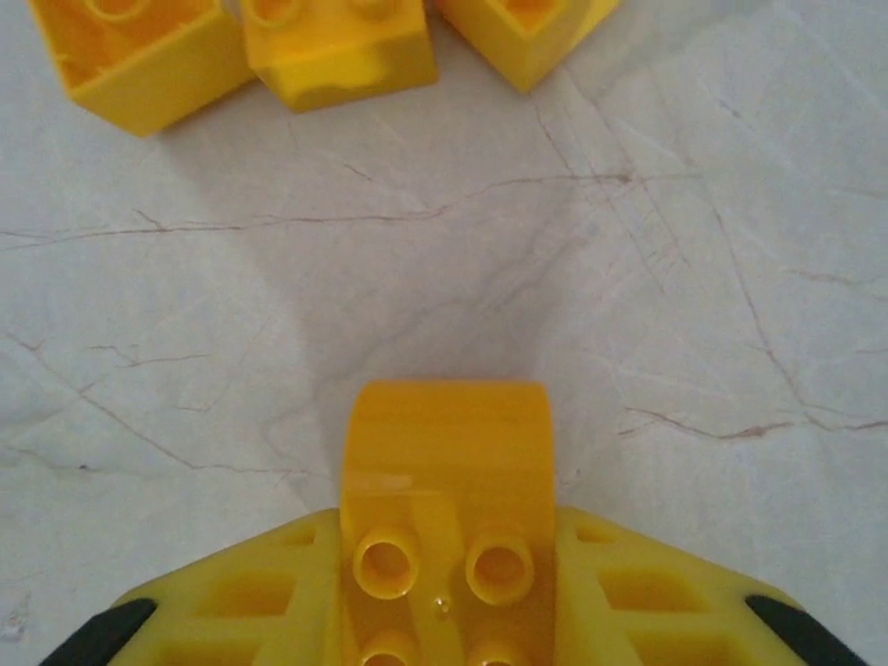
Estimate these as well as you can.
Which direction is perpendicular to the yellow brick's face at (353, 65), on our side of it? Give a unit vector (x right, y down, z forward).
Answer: [0.19, 0.98, -0.04]
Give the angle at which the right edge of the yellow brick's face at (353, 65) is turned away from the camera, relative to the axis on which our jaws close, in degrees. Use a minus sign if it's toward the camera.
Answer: 10
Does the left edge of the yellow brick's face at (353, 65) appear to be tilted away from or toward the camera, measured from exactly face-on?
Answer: toward the camera
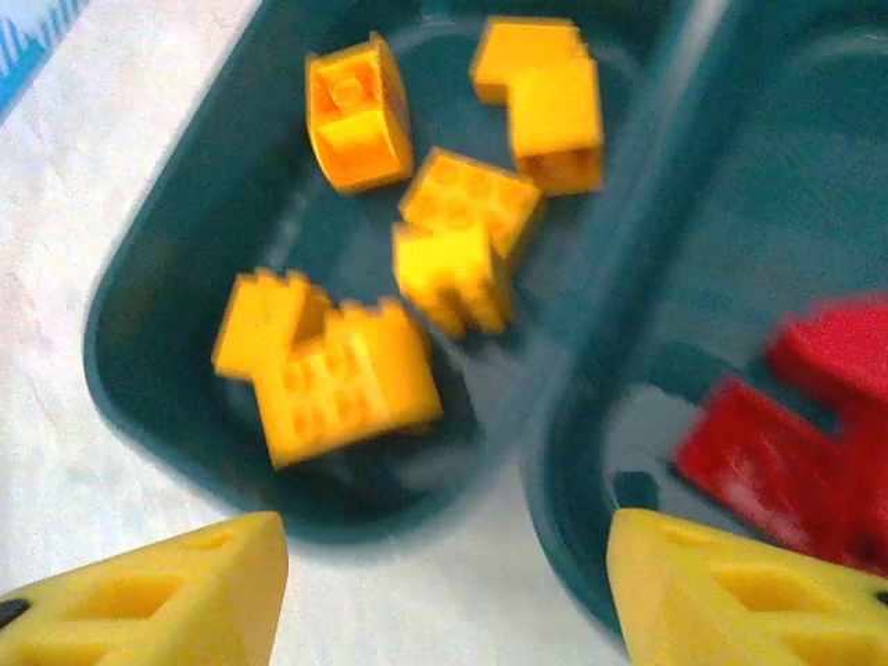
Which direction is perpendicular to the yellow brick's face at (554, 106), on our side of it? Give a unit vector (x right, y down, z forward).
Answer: [-0.29, -0.28, -0.92]
